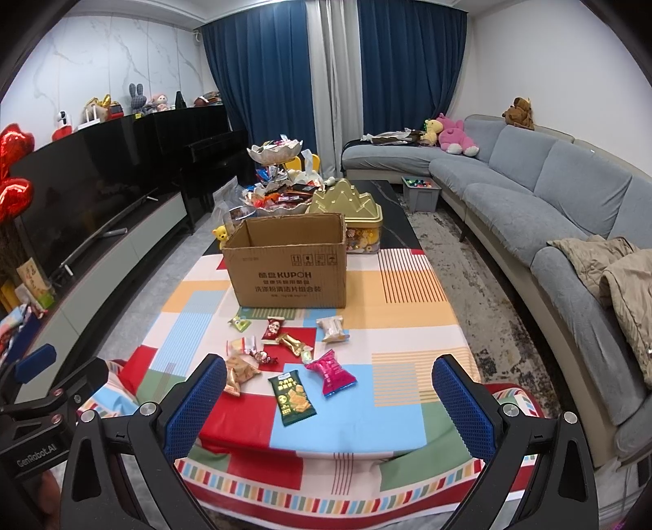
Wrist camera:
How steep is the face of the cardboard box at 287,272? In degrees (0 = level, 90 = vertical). 89°.
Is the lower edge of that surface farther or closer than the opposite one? Farther.
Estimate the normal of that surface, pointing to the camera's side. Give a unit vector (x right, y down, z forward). x=-0.06, y=0.56, z=-0.82
